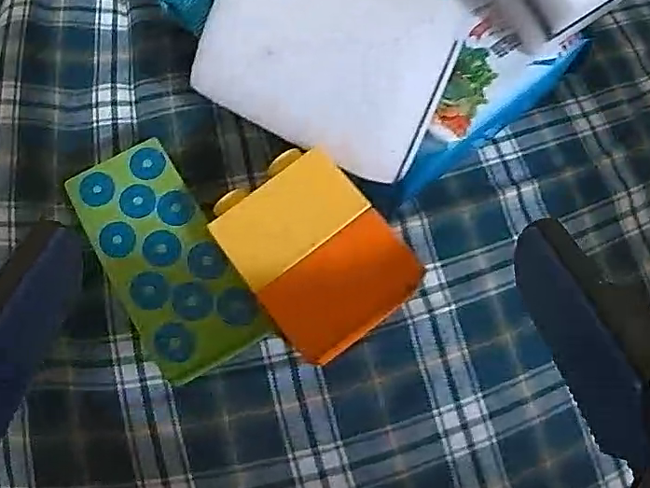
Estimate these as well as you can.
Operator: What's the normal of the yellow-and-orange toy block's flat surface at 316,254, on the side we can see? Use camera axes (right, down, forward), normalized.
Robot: x=-0.07, y=-0.20, z=-0.98
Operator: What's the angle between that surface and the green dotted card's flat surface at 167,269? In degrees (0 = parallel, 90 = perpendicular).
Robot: 13 deg
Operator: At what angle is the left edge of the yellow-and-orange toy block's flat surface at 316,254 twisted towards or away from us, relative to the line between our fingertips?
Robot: 7 deg away
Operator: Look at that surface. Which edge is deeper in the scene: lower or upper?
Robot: upper
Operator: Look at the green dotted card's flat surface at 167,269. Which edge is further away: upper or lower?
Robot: upper
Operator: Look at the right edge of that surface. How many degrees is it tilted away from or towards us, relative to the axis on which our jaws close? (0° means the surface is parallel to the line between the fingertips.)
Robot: 1 deg away
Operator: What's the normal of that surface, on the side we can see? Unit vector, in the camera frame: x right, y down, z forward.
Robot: x=0.07, y=-0.36, z=-0.93
